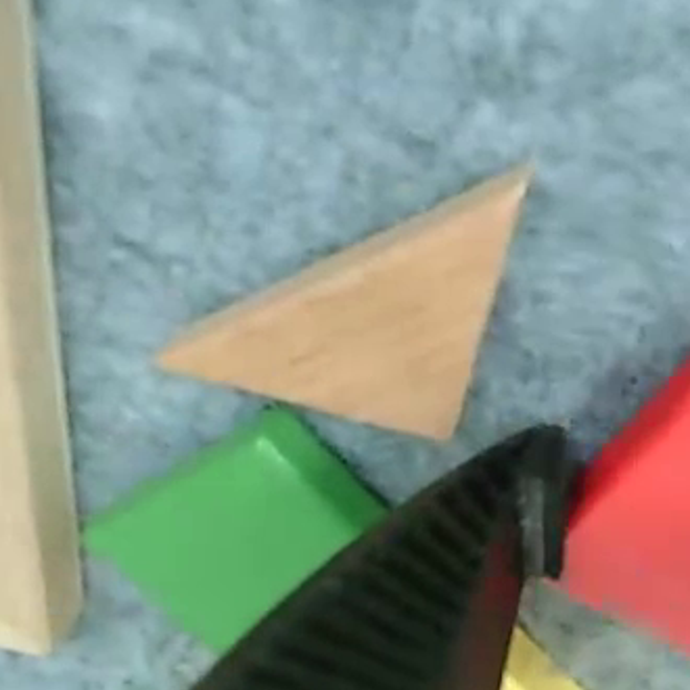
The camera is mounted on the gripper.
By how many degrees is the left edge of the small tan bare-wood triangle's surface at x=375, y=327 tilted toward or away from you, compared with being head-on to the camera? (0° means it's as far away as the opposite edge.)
16° away from me
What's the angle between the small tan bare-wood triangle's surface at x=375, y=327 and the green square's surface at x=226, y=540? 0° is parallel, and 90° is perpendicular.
5°
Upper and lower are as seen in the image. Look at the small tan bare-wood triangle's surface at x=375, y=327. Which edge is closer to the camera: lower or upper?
The upper edge
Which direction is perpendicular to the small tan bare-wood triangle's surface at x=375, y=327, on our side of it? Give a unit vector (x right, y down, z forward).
[-0.26, 0.51, -0.82]
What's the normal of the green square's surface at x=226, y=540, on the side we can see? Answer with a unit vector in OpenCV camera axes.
[-0.32, 0.53, -0.78]
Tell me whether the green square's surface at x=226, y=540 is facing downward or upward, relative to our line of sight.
Downward
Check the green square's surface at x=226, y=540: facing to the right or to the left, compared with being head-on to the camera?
To the left
